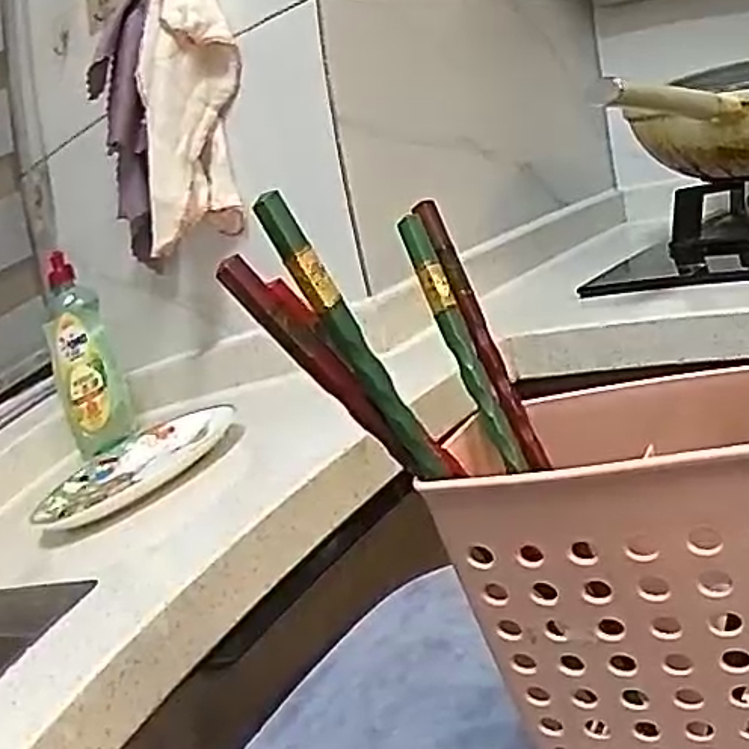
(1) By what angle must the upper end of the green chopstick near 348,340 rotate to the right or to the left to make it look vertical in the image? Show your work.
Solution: Ends: upper 261,194; lower 442,485
Result: Turn it right by 32°.
